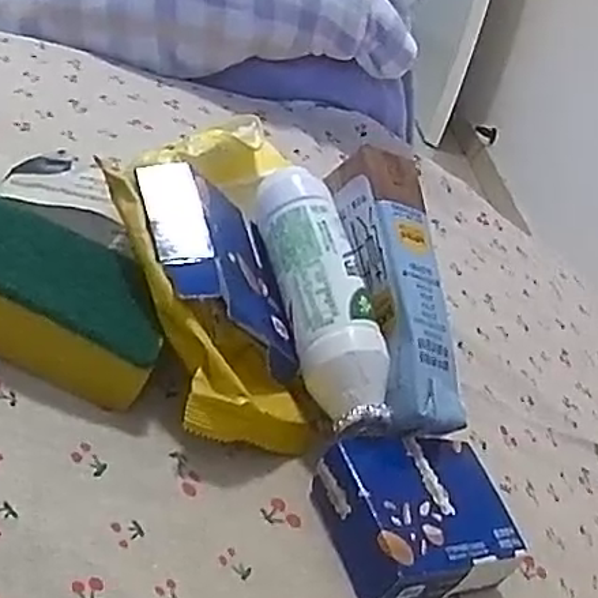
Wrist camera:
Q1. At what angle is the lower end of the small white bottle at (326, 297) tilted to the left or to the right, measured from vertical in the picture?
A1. 19 degrees to the right

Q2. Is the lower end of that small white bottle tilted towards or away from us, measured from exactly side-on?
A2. towards us

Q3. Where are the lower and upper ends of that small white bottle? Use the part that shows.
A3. (365, 429) and (276, 169)

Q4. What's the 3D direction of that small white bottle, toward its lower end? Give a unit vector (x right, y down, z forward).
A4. x=0.28, y=0.84, z=-0.47

